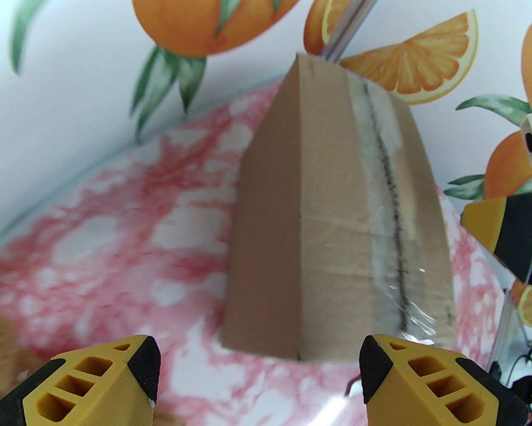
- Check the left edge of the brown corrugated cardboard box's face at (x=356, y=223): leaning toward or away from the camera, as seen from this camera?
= Toward
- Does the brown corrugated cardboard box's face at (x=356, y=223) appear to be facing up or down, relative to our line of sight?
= Up
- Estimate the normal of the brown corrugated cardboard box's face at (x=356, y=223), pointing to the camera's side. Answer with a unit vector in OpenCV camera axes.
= x=0.31, y=-0.40, z=-0.86
